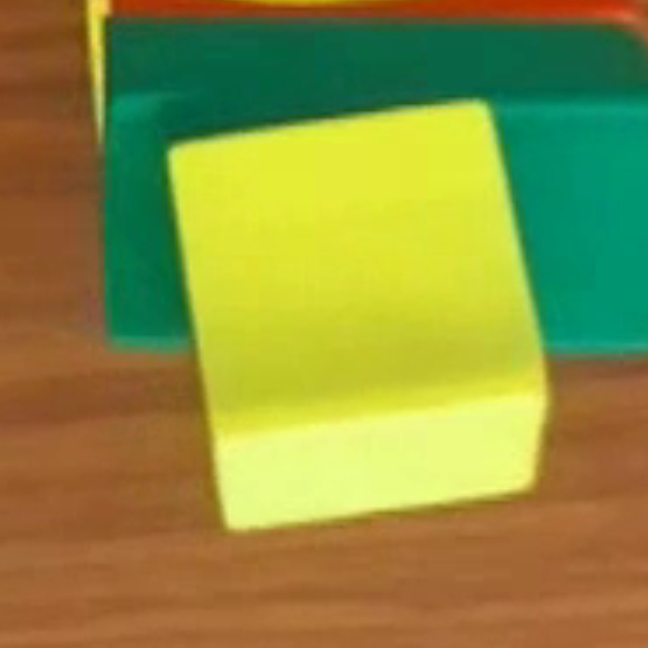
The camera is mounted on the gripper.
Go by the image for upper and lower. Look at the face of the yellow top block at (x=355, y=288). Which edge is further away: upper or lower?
upper
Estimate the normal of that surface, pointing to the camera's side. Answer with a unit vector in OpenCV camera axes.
[-0.09, -0.42, -0.90]
